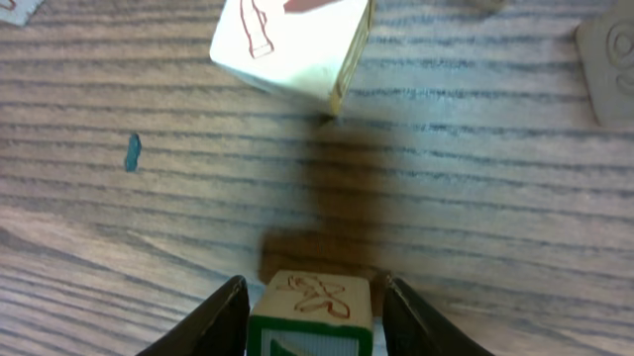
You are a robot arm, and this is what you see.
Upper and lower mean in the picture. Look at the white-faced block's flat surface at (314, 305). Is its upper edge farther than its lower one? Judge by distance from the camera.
Yes.
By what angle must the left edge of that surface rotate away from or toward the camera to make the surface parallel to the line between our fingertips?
Turn it 3° away from the camera.
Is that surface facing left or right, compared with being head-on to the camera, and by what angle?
7° right.
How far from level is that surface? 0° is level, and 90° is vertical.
88°.
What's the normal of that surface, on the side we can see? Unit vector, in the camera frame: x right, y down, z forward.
(0.06, -0.99, -0.11)
